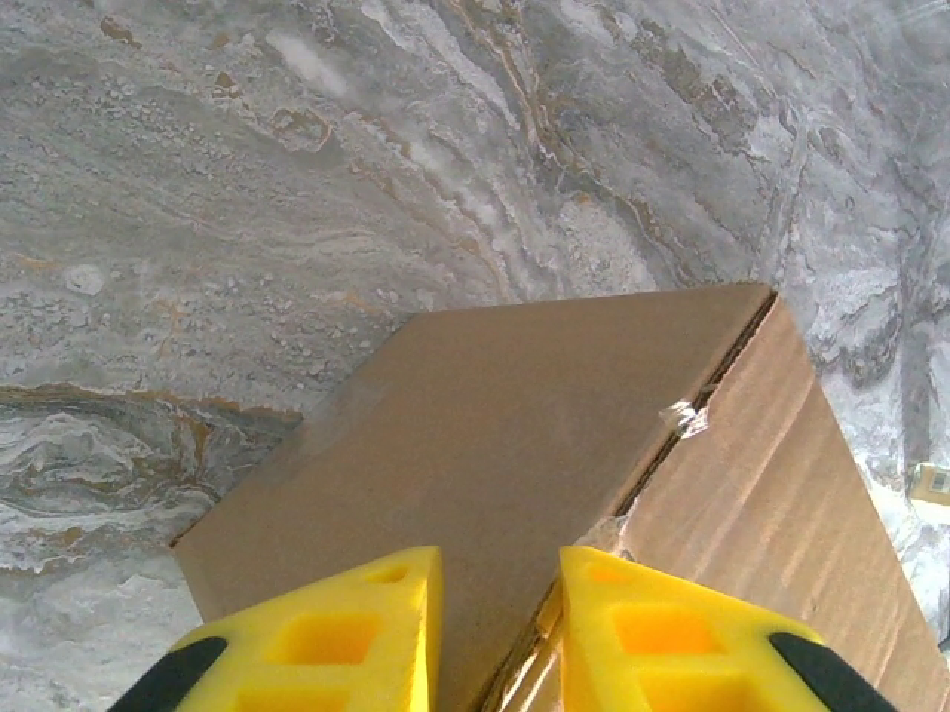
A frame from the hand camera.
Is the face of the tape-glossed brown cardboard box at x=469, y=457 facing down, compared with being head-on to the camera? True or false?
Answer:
False.
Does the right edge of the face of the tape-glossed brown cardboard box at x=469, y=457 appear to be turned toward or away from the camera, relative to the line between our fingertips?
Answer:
Toward.
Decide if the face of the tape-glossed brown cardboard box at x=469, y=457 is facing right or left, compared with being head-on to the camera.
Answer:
Left.
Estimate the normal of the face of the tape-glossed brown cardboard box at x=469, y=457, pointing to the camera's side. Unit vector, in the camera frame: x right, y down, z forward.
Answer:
[-0.54, -0.76, -0.36]
